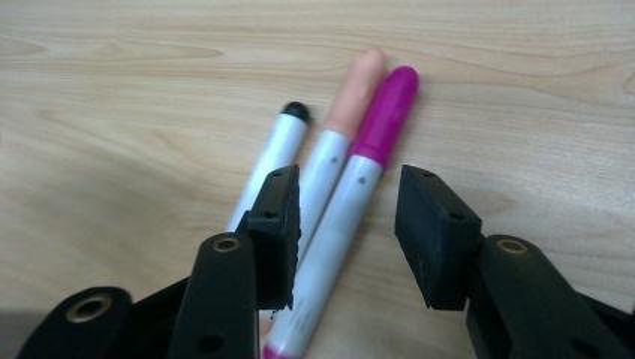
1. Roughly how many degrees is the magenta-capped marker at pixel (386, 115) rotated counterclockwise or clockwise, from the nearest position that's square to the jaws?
CW by 28°
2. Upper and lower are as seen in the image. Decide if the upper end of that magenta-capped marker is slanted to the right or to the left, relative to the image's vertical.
right
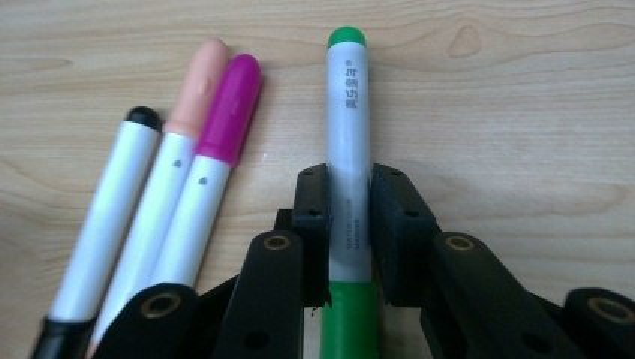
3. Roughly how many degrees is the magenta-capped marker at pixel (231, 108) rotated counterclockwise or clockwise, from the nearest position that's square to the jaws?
CW by 16°
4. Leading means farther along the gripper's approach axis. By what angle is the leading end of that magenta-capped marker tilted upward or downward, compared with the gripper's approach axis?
up by 60°
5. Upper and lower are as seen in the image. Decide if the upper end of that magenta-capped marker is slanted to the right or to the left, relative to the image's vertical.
right
